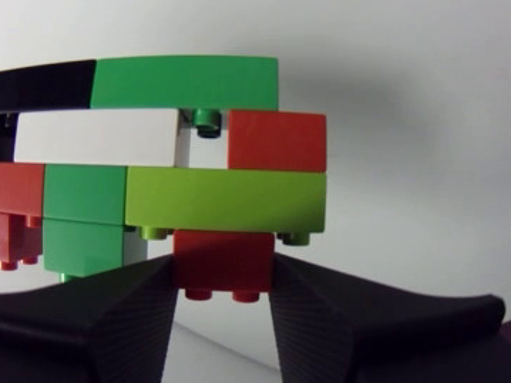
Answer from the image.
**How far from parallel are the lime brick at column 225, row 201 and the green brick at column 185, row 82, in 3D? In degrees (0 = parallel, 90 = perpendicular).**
1 deg

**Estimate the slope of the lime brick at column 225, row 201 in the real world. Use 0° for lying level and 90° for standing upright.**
17 deg

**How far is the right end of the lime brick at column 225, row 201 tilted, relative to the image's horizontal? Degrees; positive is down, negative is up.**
2

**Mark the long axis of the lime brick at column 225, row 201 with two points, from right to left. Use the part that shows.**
column 325, row 204 and column 126, row 196

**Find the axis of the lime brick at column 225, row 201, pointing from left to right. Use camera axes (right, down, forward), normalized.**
[1.00, 0.03, 0.08]

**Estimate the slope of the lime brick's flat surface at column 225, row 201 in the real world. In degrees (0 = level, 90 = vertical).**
55 deg

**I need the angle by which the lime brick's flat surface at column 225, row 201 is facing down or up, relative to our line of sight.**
Up by 2 deg

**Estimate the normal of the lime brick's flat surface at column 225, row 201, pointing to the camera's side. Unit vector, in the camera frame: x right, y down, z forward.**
[0.08, -0.07, -0.99]

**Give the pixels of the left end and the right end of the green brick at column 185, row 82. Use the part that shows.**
column 91, row 82 and column 279, row 86

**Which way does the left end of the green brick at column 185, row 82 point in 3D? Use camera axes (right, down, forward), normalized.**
[-1.00, -0.06, -0.08]

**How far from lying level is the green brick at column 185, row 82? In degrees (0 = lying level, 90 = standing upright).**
16 deg

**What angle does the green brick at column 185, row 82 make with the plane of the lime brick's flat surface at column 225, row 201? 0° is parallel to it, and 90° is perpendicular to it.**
0 deg

